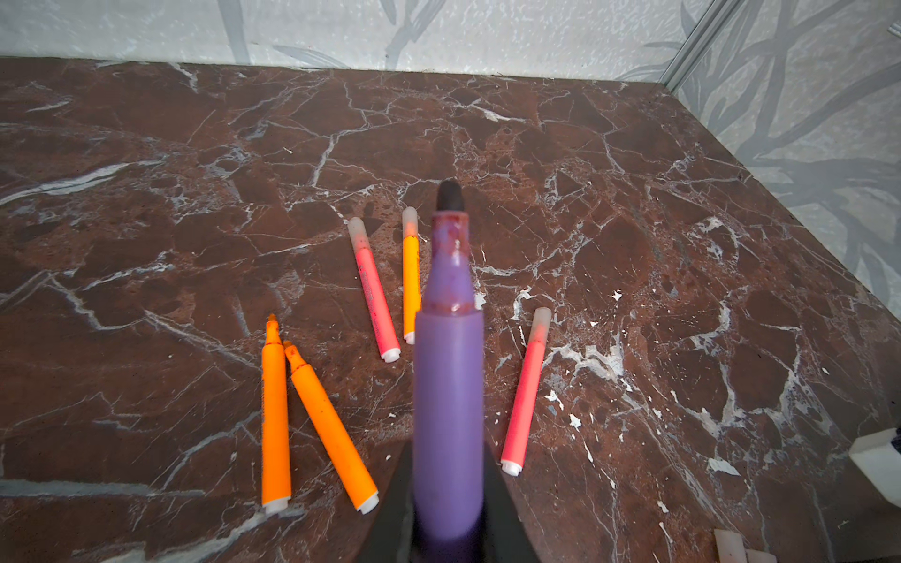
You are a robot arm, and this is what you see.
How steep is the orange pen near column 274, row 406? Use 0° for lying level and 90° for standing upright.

0 degrees

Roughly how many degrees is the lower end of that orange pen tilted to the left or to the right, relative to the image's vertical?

1 degree right

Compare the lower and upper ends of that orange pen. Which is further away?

upper

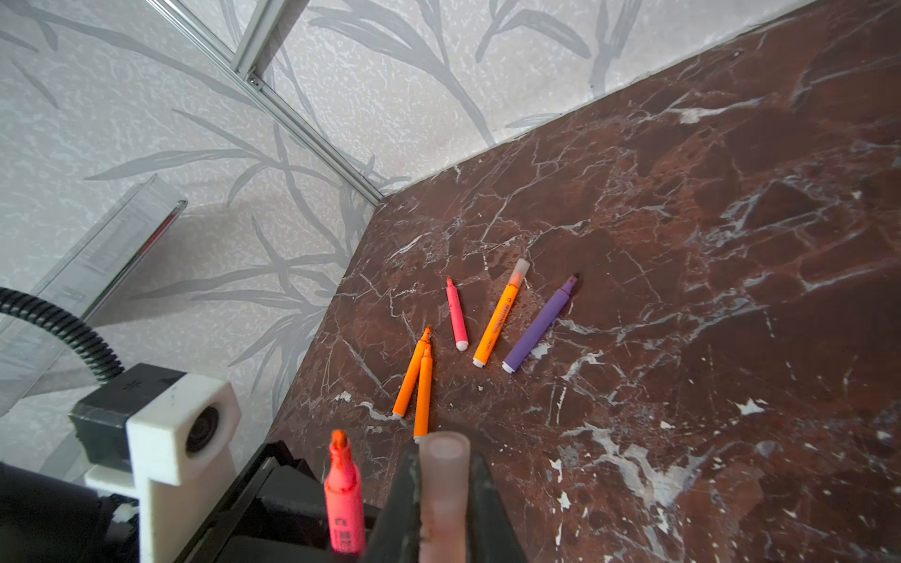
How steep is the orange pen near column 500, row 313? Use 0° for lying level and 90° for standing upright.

1 degree

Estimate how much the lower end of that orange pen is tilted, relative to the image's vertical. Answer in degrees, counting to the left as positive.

24

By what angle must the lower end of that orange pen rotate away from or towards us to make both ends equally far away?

turn it 15 degrees away from us

